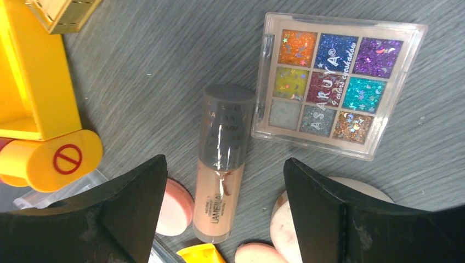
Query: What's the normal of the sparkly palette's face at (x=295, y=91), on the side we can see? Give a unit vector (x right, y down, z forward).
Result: x=-0.34, y=0.44, z=-0.83
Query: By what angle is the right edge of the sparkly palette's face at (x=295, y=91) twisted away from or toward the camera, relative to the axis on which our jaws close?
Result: toward by 21 degrees
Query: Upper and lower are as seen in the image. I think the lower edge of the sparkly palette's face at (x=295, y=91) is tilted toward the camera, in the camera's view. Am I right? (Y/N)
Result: N
